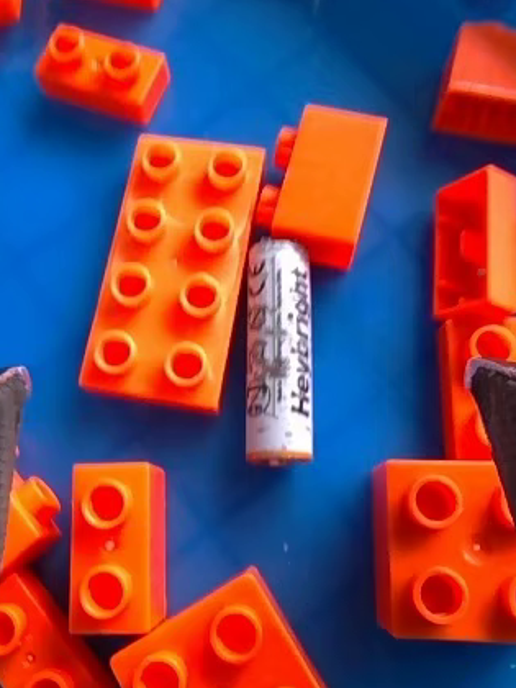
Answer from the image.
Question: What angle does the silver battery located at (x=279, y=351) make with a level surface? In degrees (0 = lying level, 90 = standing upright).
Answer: 1 degree

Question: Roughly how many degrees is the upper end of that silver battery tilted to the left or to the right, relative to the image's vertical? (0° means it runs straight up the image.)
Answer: 1 degree to the right

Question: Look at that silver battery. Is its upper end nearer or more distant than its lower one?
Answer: More distant

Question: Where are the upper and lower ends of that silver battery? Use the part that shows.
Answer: (x=281, y=240) and (x=276, y=464)

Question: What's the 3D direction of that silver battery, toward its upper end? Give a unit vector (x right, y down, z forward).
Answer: (0.03, -0.96, 0.29)

